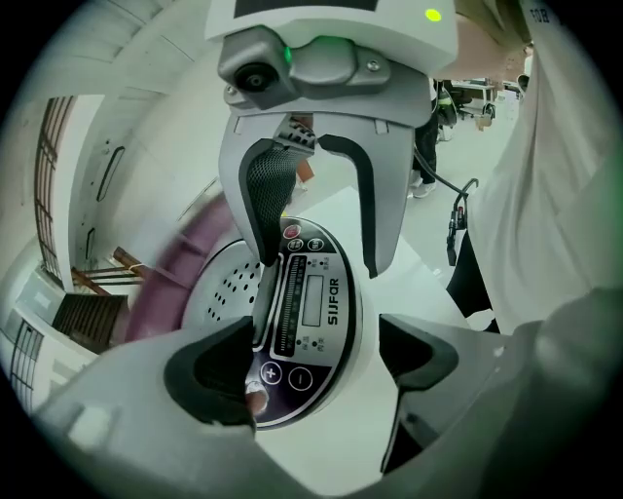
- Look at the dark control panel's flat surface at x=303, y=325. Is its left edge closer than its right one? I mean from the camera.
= No
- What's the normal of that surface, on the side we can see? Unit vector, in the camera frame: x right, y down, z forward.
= [-0.15, -0.57, -0.81]
